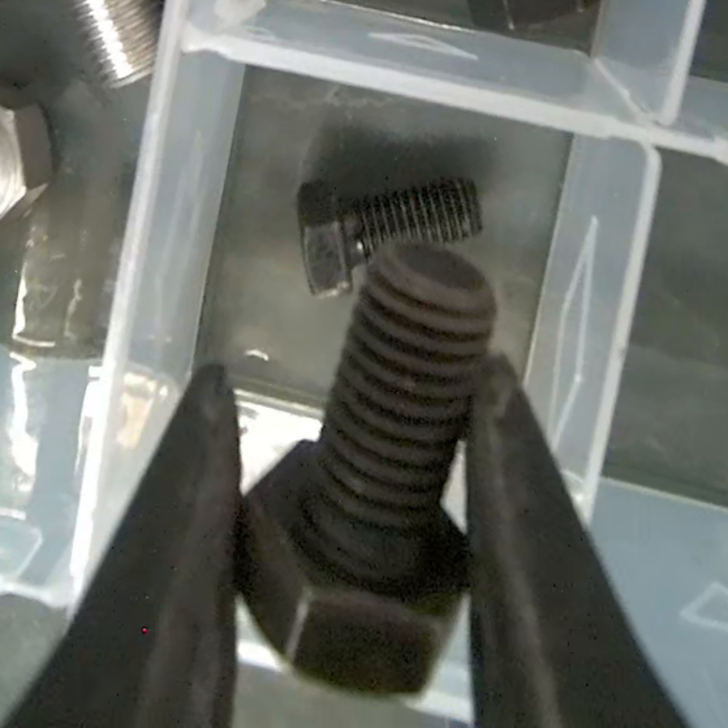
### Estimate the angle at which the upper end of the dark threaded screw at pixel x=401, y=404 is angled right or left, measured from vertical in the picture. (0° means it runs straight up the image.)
Right by 17°.

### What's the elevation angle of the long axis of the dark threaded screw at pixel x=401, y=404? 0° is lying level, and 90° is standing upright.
6°.

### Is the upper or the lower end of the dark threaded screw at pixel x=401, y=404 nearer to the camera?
Upper.

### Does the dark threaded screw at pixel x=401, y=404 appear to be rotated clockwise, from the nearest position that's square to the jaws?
Yes.

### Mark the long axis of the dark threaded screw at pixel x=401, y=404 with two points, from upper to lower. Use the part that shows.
x=449, y=250 and x=346, y=580

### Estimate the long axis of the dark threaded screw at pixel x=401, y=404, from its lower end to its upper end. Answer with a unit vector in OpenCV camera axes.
x=0.34, y=-0.88, z=-0.34

